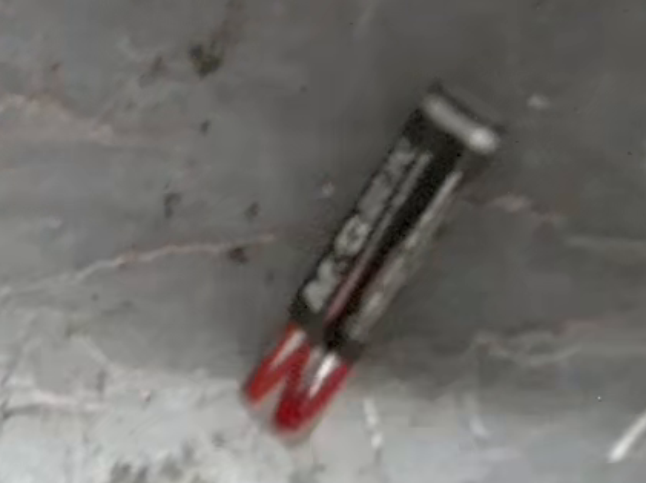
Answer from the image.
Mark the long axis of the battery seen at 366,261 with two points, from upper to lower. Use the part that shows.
463,102 and 267,423

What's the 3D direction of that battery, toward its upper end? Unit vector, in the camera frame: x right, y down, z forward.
[0.54, -0.83, -0.17]

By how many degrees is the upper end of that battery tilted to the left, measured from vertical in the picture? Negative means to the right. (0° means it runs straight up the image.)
-31

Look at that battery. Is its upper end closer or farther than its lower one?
Closer

